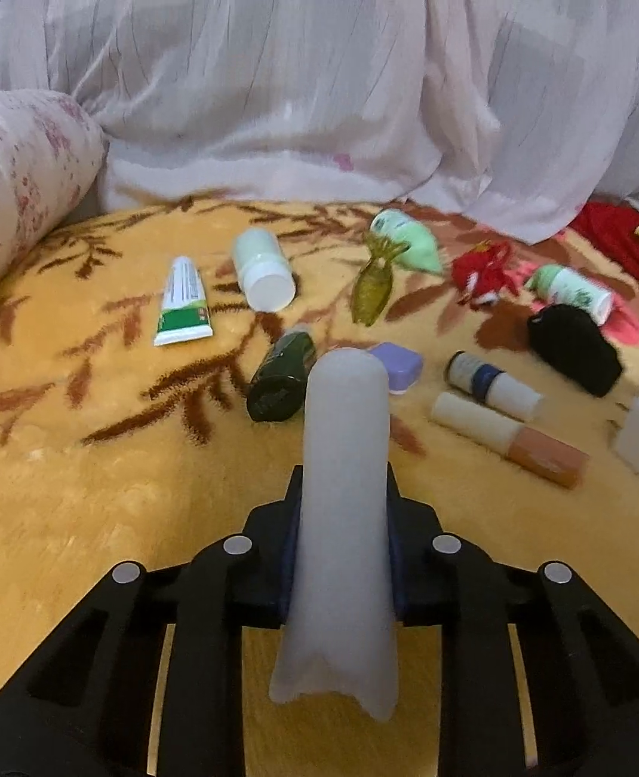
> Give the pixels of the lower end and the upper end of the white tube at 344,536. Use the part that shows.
338,719 and 348,348
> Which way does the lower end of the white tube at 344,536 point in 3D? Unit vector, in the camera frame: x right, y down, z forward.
x=-0.07, y=0.76, z=-0.64
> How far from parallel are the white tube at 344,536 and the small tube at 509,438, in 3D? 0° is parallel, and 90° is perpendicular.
49 deg.
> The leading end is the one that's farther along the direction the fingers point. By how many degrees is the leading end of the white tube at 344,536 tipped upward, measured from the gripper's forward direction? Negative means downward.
34
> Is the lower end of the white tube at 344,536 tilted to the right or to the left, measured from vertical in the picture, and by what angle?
2 deg left.
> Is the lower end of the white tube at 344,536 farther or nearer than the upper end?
Nearer.
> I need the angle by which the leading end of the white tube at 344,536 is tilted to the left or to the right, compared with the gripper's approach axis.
2 deg right.
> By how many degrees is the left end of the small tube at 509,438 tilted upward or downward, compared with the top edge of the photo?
26 deg up.
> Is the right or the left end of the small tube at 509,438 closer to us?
Right.
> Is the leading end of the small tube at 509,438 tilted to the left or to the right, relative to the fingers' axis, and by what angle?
46 deg left.
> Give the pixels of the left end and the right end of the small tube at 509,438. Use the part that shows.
434,402 and 583,475
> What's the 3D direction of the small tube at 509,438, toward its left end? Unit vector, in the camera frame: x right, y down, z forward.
x=-0.67, y=-0.37, z=0.64
